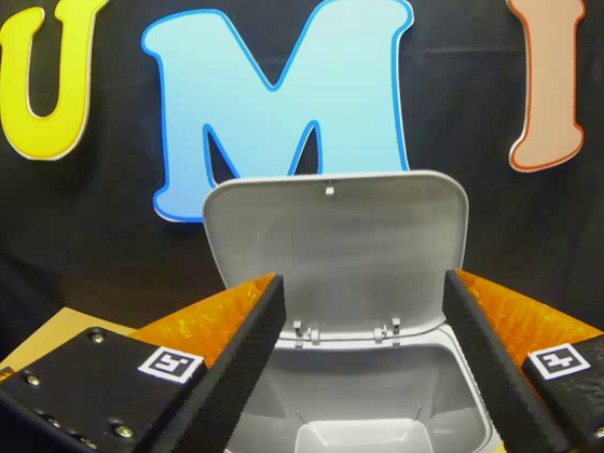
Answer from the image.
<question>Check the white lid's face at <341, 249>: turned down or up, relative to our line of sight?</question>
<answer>Down.</answer>
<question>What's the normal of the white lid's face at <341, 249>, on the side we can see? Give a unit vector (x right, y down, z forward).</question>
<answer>(-0.11, 0.56, -0.82)</answer>
